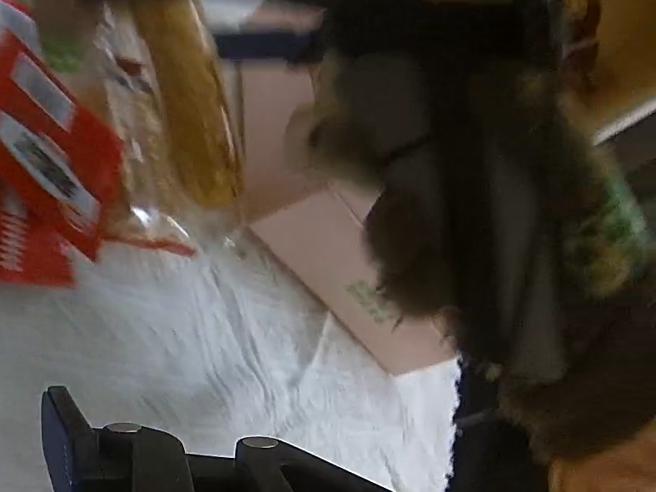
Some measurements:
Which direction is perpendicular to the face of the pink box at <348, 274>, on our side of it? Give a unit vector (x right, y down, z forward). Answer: (0.07, 0.75, -0.66)
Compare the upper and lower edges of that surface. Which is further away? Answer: Lower
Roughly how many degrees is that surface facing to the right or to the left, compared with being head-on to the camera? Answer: Right by 8°
